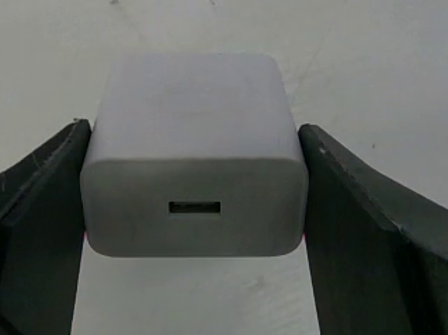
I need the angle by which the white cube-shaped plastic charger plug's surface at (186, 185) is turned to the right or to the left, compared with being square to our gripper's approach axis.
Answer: 1° right
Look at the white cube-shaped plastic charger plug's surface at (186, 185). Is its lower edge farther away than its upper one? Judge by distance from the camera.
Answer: Yep
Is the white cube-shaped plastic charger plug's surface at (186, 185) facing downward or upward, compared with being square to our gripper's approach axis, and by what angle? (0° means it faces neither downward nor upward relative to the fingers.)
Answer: 32° up
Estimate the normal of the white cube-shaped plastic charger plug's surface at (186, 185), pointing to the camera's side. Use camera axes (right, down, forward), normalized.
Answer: x=0.05, y=0.47, z=-0.88
